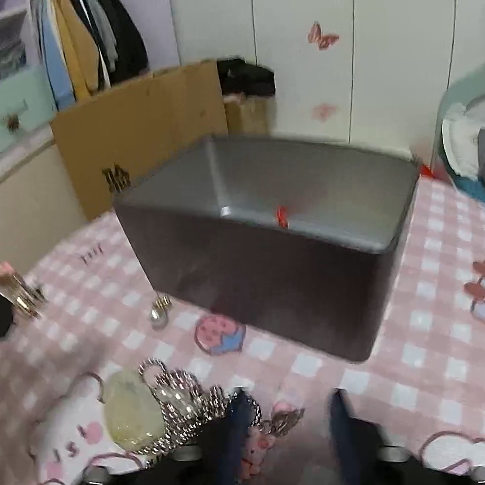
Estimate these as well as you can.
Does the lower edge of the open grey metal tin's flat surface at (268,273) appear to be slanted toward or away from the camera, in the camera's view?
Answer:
Away
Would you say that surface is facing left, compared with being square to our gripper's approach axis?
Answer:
Yes
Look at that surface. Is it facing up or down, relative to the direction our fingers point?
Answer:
Down
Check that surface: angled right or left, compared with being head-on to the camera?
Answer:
Left
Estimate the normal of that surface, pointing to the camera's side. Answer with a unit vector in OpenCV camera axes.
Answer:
x=-0.51, y=0.58, z=-0.64
